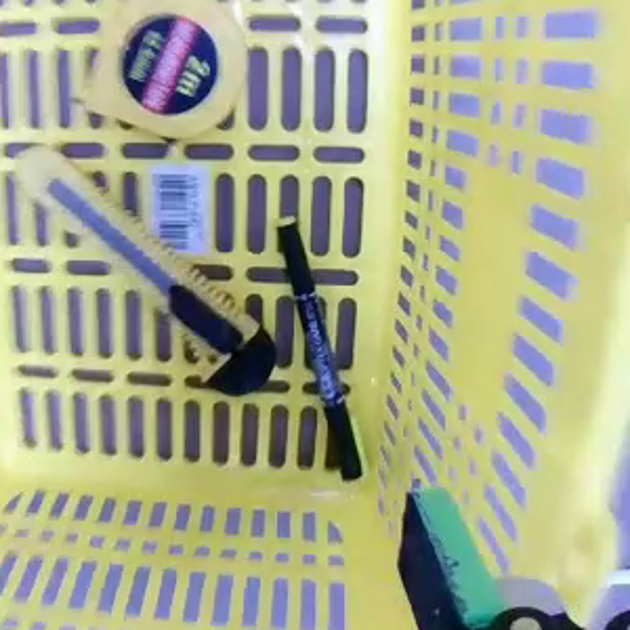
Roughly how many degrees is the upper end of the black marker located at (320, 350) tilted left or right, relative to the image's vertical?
15 degrees left.
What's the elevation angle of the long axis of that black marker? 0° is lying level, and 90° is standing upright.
1 degree.
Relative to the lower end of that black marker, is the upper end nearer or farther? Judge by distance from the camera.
Nearer.
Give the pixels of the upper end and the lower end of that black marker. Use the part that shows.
(284, 221) and (353, 479)
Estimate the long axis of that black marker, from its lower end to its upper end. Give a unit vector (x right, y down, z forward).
(-0.25, -0.91, -0.32)
